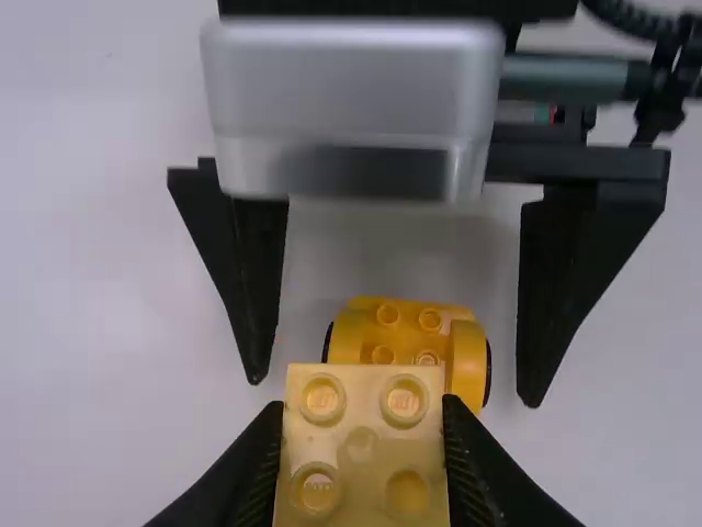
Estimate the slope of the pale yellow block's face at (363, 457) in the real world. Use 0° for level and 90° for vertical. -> 3°
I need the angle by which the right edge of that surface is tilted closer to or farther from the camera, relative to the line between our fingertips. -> 3° closer
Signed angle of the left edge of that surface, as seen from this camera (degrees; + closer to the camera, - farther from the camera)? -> -3
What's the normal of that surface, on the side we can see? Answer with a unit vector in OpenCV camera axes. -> x=-0.08, y=-0.43, z=-0.90
